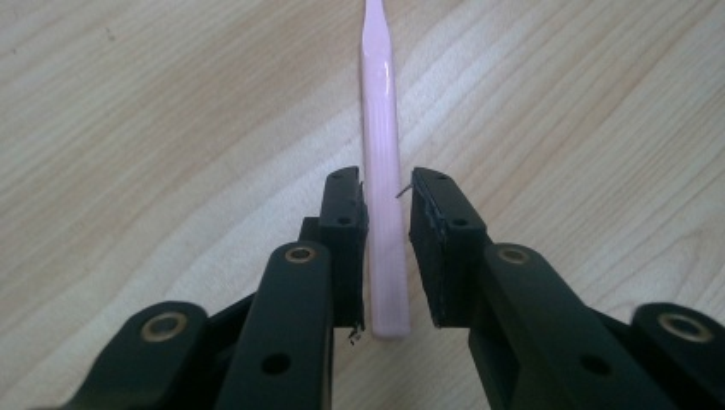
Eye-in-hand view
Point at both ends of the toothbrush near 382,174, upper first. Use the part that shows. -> 373,0 and 391,337
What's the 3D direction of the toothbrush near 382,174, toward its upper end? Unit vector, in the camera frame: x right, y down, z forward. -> (-0.04, -0.99, 0.15)
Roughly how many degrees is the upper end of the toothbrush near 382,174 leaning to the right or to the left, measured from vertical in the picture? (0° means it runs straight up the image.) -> Left by 3°
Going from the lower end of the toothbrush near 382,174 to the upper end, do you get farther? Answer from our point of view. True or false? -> True
